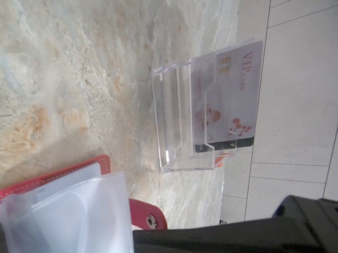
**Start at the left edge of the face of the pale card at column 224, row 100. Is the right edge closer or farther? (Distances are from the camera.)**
Farther

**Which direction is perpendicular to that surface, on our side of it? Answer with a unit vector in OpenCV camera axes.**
[0.15, 0.17, -0.97]

